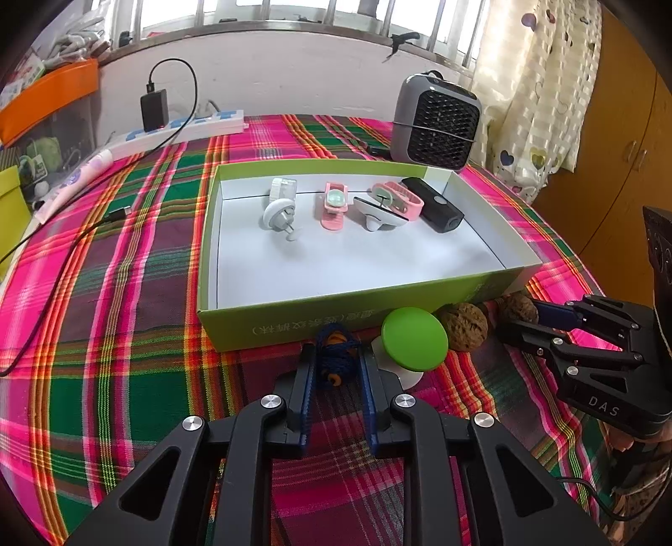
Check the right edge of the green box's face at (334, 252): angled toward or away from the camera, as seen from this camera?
Away.
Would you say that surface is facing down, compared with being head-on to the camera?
No.
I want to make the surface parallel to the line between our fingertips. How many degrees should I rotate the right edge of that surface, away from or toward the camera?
Turn it toward the camera by 8 deg.
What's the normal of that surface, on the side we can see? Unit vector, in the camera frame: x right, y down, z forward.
x=0.15, y=-0.66, z=-0.74
